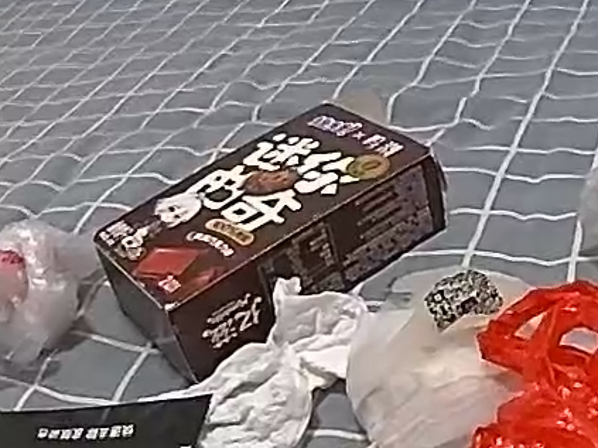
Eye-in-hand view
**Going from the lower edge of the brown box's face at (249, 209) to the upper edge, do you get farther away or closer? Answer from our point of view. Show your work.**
Normal (right, down, forward): x=-0.23, y=-0.82, z=-0.53
Result: Farther away

